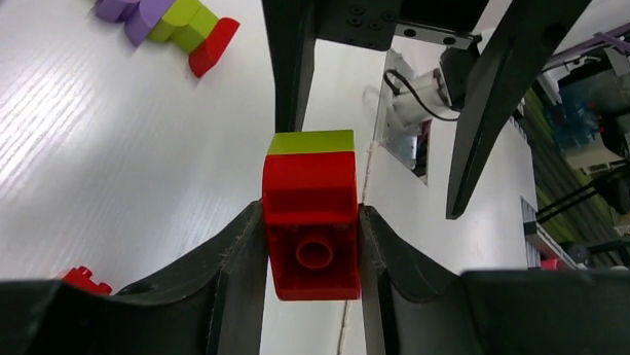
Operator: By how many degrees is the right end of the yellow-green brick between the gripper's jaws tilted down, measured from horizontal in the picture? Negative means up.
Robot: -4
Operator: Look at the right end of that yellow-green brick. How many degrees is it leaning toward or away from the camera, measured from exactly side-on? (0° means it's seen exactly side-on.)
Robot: toward the camera by 5°
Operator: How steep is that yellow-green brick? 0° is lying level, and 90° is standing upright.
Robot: 49°
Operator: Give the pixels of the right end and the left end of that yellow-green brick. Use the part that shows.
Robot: [353, 139] and [268, 146]
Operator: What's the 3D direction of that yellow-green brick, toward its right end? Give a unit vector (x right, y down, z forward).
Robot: (0.99, -0.07, -0.08)
